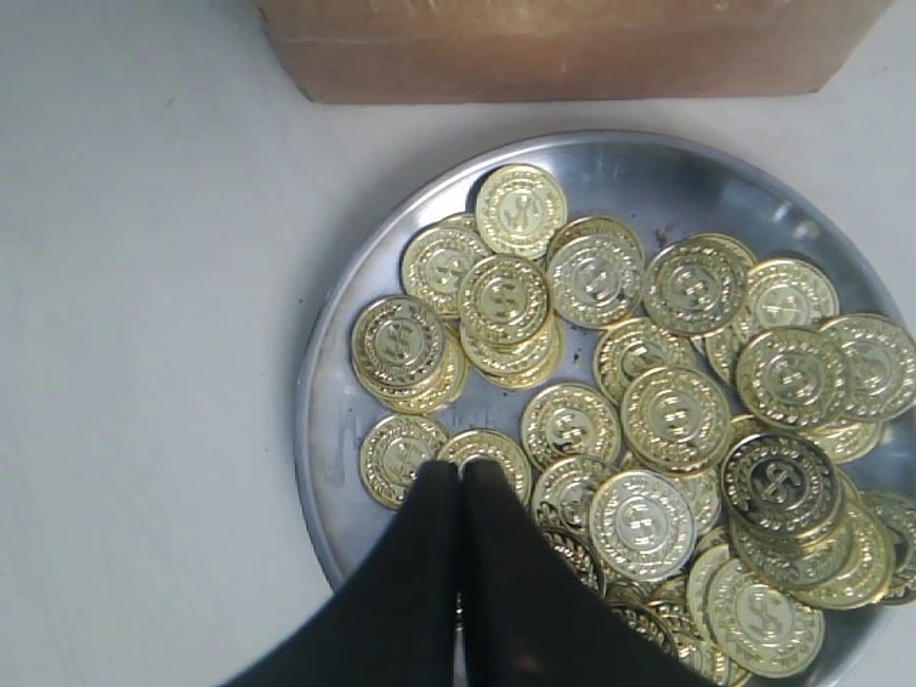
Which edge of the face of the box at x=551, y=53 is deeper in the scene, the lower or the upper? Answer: lower
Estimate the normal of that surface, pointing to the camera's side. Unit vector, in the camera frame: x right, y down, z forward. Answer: (-0.04, 0.99, -0.12)
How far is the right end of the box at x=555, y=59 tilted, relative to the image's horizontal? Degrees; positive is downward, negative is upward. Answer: -1
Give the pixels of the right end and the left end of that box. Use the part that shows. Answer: x=883, y=54 and x=263, y=63
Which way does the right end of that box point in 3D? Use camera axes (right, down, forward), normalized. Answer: (0.99, 0.03, -0.10)
